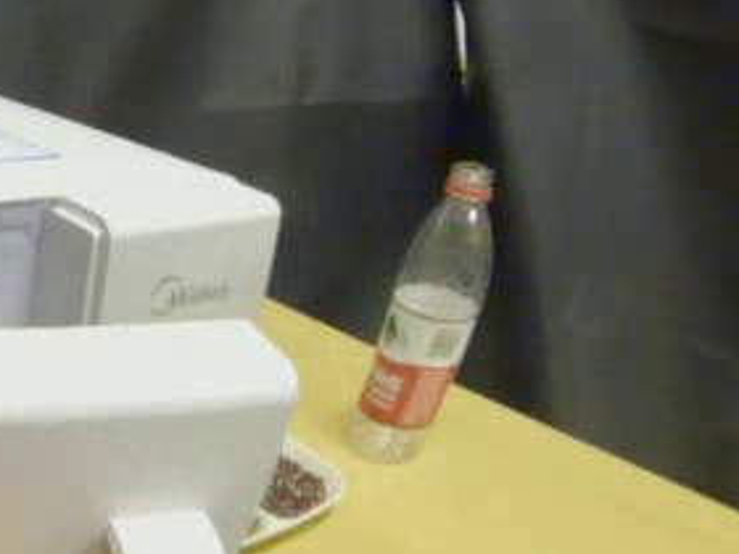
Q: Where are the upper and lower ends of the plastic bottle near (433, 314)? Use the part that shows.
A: (473, 163) and (375, 460)
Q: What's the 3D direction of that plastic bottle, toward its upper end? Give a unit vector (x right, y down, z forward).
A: x=0.24, y=-0.94, z=-0.25
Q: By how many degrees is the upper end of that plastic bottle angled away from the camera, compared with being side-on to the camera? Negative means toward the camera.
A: -17
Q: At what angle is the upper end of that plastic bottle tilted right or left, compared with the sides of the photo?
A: 18 degrees right.
